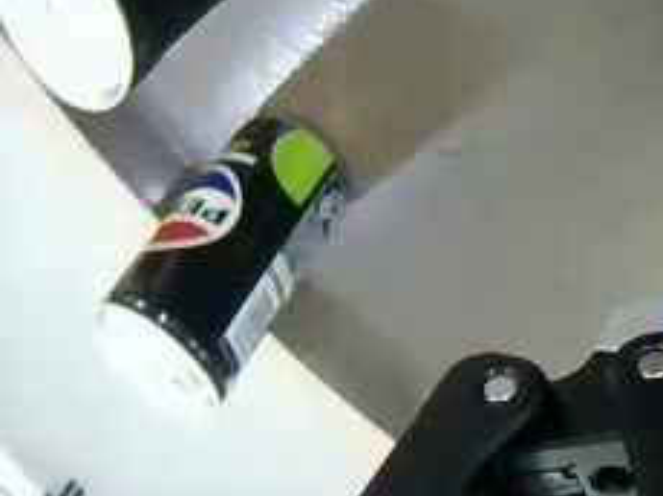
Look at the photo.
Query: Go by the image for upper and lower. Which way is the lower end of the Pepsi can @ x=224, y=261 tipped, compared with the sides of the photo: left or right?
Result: left
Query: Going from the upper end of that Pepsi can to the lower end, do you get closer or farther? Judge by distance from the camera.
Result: closer
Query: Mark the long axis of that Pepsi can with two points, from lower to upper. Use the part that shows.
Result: x=143, y=393 and x=312, y=131
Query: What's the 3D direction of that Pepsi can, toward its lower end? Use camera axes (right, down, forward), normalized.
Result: (-0.44, 0.70, -0.56)
